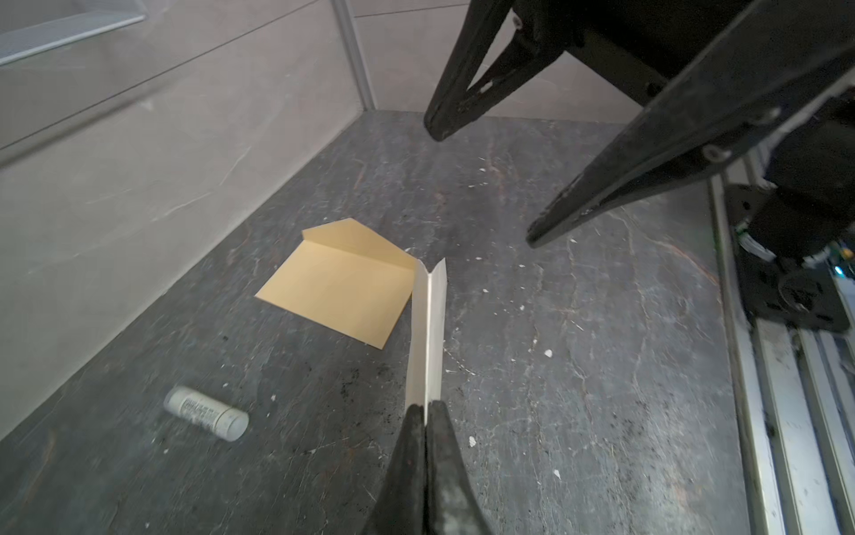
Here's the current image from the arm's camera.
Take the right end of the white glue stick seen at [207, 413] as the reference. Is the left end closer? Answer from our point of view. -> No.
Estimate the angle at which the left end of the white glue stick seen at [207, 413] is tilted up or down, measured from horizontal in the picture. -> Up by 25 deg.
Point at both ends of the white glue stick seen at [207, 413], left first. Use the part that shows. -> [167, 394] and [244, 431]
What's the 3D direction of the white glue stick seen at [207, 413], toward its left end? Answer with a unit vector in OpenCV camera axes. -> [-0.94, -0.18, 0.30]
